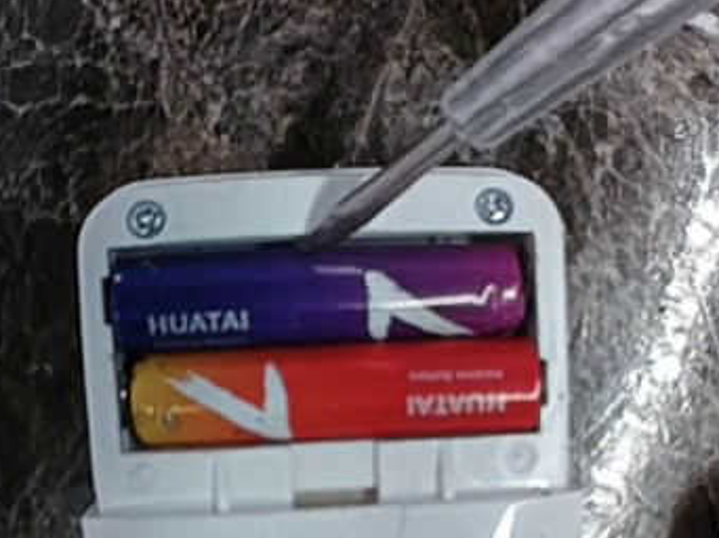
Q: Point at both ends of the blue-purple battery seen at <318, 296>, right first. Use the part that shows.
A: <526, 296> and <109, 304>
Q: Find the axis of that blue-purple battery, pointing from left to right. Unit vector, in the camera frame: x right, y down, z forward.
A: (1.00, -0.01, 0.10)
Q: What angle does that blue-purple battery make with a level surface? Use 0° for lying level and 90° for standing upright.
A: 4 deg
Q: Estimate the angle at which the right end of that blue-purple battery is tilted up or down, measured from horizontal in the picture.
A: Up by 1 deg
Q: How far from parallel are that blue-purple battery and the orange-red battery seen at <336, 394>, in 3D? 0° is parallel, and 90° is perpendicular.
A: 2 deg
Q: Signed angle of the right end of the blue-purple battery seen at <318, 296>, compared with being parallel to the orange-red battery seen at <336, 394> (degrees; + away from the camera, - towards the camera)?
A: 1
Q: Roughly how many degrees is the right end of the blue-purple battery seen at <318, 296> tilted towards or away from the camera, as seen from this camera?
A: Away from the camera by 3 deg
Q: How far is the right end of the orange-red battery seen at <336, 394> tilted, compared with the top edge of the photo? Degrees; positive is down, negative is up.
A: -3
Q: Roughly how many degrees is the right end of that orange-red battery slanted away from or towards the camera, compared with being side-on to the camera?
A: Away from the camera by 2 deg
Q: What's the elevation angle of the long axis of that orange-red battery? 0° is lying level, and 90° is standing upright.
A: 3 deg
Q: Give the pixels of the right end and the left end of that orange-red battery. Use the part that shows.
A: <542, 385> and <130, 405>
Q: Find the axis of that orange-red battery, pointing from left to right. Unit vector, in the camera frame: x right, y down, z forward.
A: (1.00, -0.04, 0.07)
